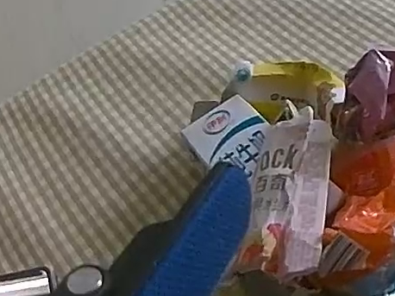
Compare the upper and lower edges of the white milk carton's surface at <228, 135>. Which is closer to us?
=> lower
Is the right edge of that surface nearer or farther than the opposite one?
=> nearer
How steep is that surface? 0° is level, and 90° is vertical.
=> 3°
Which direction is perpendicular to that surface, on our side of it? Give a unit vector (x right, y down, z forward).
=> [-0.21, -0.56, -0.81]
